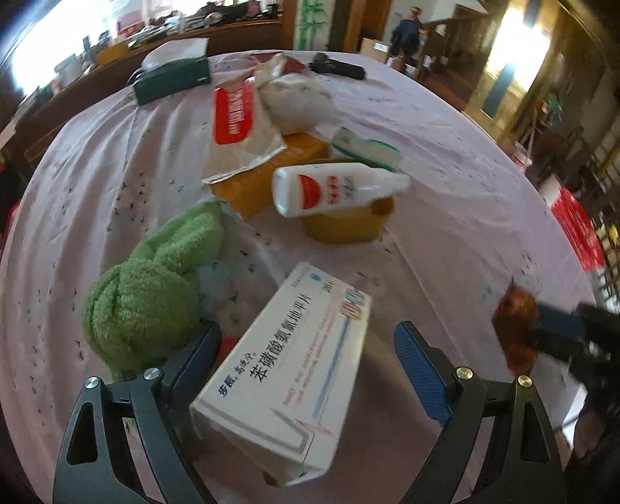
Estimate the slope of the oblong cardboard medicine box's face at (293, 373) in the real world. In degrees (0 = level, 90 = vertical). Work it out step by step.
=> Normal (right, down, forward): x=0.31, y=-0.81, z=-0.50
Up: x=0.09, y=-0.49, z=-0.87
Result: 31°.
